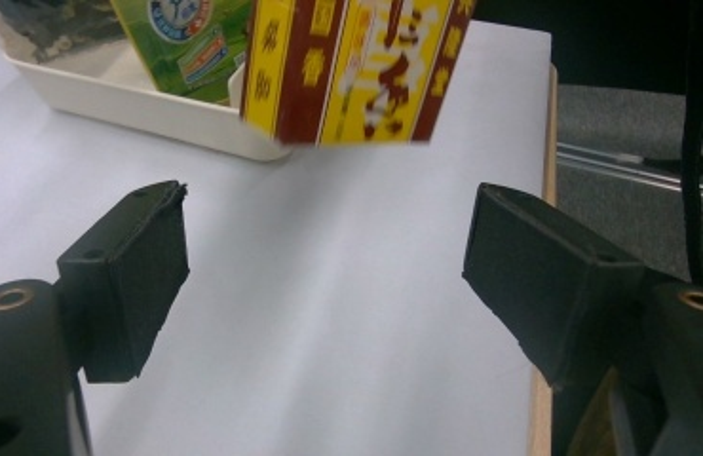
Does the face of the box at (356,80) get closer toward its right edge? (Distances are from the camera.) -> No
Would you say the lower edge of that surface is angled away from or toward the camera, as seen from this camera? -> Away
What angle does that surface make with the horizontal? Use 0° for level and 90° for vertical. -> 70°
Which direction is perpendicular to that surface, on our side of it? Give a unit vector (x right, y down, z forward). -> [0.56, 0.45, -0.70]
